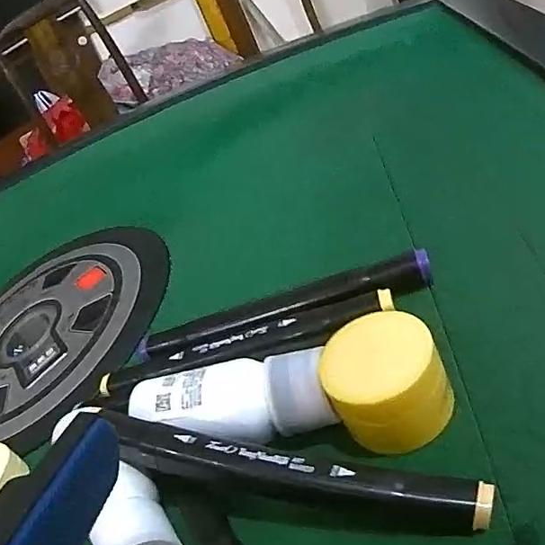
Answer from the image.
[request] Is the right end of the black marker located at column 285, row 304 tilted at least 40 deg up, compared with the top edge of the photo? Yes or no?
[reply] No.
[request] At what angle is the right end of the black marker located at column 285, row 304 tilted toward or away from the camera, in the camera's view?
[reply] Toward the camera by 15 deg.
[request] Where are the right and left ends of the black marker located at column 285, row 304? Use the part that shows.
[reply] column 428, row 259 and column 143, row 347
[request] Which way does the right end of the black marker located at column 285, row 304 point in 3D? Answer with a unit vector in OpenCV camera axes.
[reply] x=0.92, y=-0.30, z=-0.25
